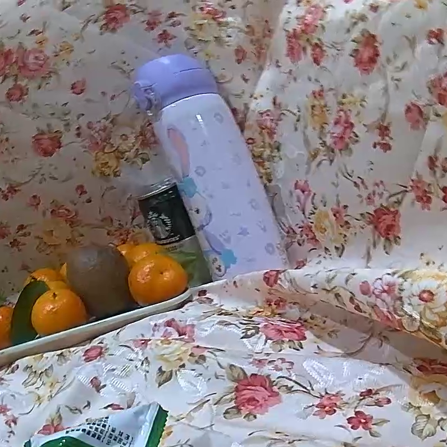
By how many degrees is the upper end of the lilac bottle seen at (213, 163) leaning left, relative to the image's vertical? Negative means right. 23
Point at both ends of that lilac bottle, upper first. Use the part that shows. (161, 56) and (256, 276)
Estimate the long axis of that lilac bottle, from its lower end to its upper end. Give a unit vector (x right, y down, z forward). x=-0.34, y=-0.94, z=0.00
